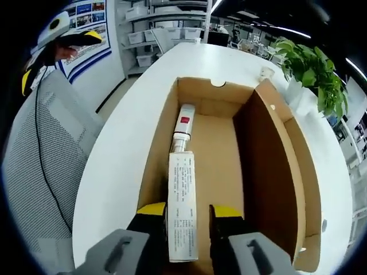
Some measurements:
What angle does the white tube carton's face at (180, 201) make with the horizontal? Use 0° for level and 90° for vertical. 7 deg
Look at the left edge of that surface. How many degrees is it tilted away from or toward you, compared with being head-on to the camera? Toward by 6 deg
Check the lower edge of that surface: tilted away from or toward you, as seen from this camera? Toward
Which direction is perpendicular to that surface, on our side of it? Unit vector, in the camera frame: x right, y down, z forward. (0.13, -0.63, -0.76)
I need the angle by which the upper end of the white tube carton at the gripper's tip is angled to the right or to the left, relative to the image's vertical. Left by 1 deg
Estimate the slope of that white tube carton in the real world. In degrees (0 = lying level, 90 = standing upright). 3 deg
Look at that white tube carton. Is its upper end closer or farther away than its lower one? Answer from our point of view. Farther away
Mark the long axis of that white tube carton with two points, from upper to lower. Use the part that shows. (182, 152) and (183, 262)
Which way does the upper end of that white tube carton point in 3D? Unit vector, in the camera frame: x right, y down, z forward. (0.00, -0.77, 0.64)
